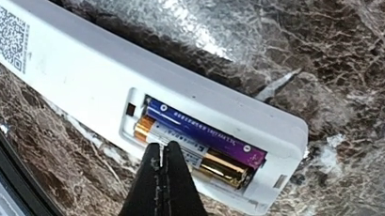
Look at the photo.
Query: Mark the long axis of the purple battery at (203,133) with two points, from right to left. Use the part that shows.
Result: (263,161) and (145,103)
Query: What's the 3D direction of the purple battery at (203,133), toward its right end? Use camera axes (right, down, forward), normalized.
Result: [0.88, 0.44, -0.19]
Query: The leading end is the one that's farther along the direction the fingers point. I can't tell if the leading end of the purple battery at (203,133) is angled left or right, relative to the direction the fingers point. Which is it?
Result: left
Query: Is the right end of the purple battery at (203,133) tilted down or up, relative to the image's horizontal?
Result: down
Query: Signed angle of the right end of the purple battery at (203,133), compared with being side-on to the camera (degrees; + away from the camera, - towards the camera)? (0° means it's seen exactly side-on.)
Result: -7
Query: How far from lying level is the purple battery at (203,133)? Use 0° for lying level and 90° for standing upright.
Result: 0 degrees
